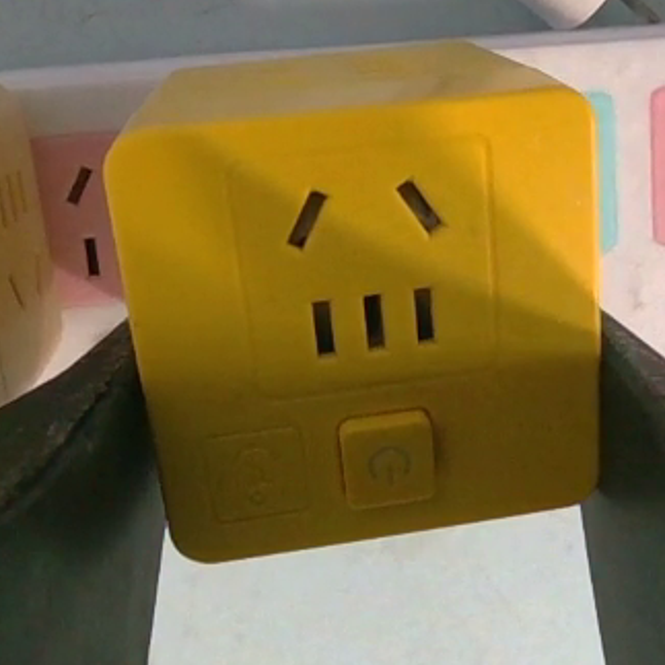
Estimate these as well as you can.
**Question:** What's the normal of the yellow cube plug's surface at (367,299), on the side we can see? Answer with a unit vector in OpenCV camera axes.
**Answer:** [0.07, 0.36, -0.93]

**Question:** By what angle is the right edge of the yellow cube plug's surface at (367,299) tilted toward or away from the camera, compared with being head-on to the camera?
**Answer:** 6 deg away

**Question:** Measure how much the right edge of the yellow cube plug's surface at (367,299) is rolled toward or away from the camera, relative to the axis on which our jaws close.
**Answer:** 8 deg away

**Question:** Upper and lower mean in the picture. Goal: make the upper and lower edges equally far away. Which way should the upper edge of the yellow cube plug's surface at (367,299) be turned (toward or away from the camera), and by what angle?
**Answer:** turn it 19 deg away from the camera

